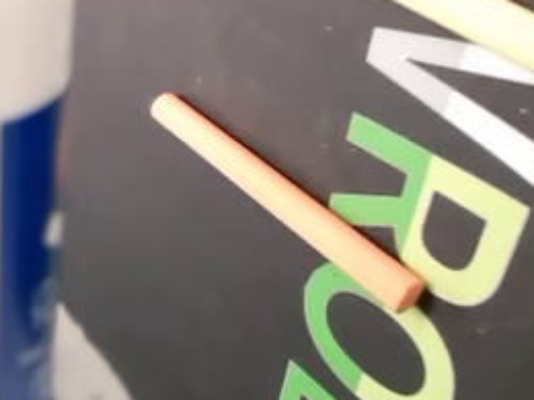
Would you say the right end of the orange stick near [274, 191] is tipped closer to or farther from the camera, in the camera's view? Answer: Closer
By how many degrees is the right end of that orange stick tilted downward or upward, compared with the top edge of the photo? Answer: 39° down
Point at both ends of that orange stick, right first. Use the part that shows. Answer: [413, 302] and [157, 98]
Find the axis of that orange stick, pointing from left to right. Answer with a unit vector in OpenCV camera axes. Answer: [0.70, 0.59, -0.40]
